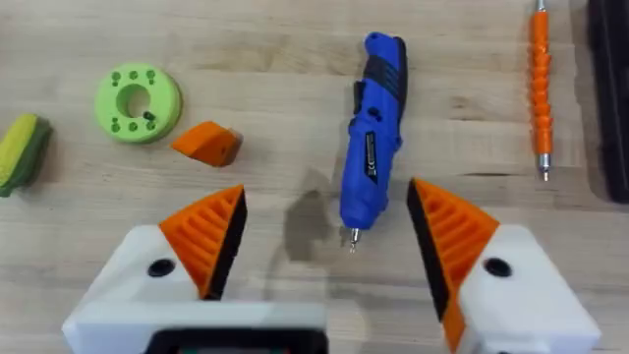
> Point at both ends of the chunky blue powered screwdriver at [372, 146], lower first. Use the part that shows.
[352, 252] and [392, 34]
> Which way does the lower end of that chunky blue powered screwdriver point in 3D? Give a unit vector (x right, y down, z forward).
(-0.20, 0.97, -0.13)
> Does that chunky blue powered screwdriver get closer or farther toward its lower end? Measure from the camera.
Closer.
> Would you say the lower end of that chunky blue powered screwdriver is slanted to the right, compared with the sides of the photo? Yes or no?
No.
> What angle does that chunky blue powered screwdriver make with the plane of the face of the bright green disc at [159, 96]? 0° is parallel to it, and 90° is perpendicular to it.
3°.
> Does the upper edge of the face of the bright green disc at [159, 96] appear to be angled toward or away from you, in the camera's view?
Away.
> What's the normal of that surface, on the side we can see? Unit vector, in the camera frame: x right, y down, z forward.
(-0.04, -0.09, -1.00)
